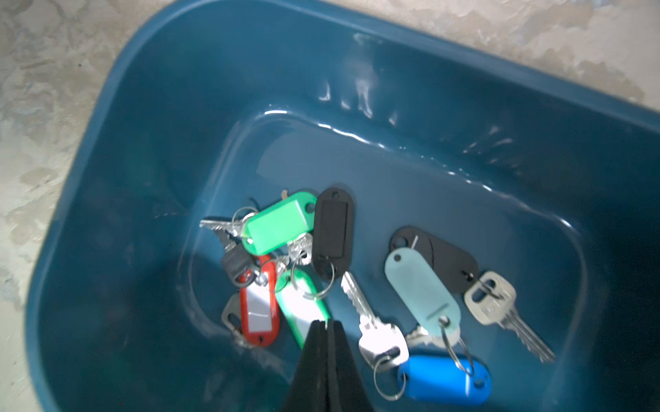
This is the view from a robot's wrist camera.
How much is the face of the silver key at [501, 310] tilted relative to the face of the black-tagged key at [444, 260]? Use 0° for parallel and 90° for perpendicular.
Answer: 4°.
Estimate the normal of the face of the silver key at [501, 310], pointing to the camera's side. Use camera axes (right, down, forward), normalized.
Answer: x=-0.05, y=0.00, z=-1.00
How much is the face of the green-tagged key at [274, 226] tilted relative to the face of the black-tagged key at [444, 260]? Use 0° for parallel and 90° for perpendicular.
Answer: 7°.
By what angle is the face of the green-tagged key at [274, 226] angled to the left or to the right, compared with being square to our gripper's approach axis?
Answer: Right by 1°.
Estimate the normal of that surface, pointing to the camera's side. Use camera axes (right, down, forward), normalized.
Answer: x=0.03, y=0.01, z=-1.00
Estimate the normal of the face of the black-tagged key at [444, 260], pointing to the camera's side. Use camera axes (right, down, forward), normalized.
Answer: x=-0.06, y=-0.06, z=-1.00
